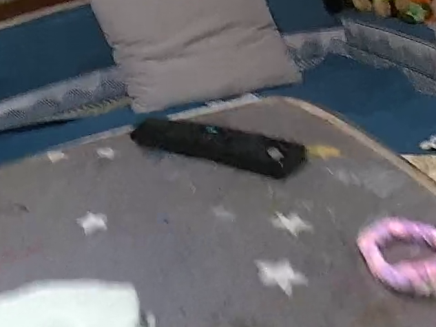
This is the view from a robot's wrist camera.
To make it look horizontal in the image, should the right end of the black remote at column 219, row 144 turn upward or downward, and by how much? turn it 13 degrees up
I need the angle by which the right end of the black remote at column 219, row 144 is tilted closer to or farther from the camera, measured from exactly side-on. 39 degrees closer
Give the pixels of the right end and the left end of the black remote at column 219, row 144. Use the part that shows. column 305, row 167 and column 131, row 127
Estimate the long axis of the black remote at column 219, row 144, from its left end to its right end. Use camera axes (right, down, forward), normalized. x=0.78, y=0.17, z=-0.60
